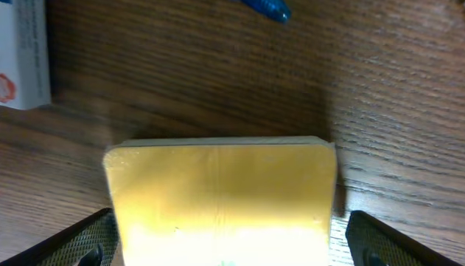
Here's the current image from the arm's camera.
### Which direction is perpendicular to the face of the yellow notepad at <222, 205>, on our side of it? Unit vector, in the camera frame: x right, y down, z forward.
(0.01, 0.24, -0.97)

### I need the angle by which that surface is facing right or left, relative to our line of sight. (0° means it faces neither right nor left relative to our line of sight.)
Left by 2 deg.

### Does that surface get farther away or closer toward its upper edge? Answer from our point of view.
Closer.

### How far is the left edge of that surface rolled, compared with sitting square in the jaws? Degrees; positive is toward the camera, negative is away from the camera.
1

